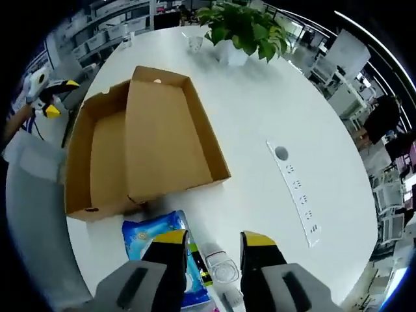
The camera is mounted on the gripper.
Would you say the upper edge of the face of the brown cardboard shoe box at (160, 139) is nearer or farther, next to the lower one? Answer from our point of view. Farther
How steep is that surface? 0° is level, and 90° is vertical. 31°
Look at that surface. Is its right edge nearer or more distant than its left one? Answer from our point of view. More distant
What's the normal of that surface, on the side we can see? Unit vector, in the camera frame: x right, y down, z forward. (0.58, -0.49, -0.65)
